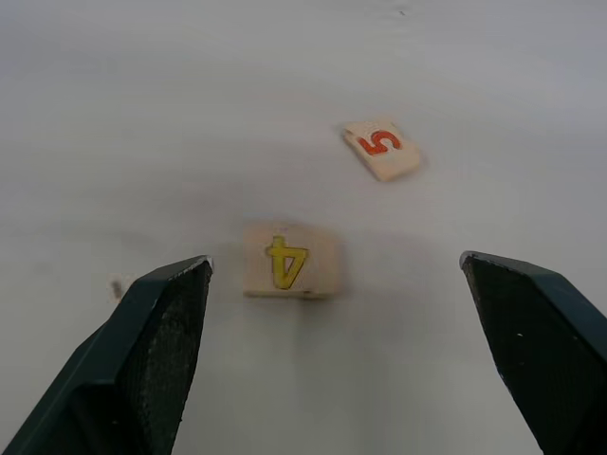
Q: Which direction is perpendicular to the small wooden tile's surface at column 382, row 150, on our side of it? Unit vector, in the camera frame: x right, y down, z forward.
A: [0.13, -0.55, -0.82]
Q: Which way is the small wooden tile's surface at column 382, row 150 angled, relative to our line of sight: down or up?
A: Up
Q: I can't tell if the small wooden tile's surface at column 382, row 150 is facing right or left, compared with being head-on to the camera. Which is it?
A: Right
